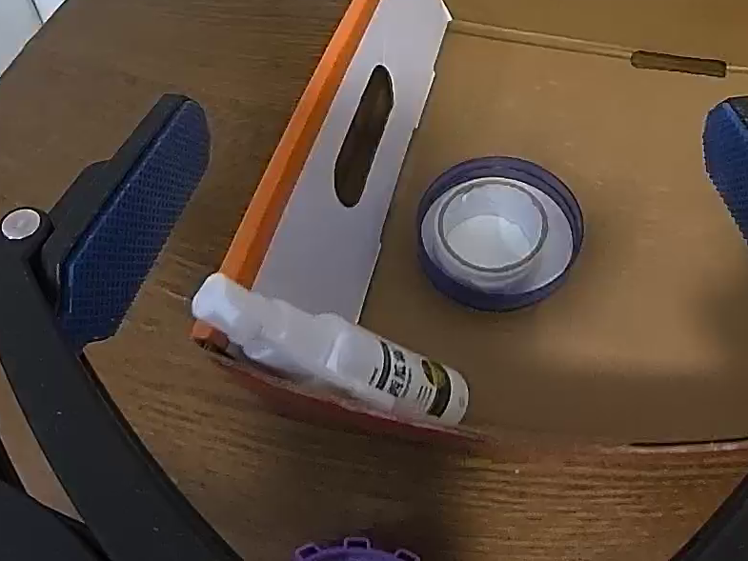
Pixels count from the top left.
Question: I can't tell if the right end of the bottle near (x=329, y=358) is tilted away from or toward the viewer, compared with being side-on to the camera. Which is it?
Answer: away

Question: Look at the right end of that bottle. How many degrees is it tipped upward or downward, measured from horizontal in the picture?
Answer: down by 22 degrees

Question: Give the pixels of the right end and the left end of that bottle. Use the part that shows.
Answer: (x=469, y=406) and (x=195, y=294)

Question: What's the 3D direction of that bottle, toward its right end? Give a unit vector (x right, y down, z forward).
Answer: x=0.76, y=0.40, z=0.51

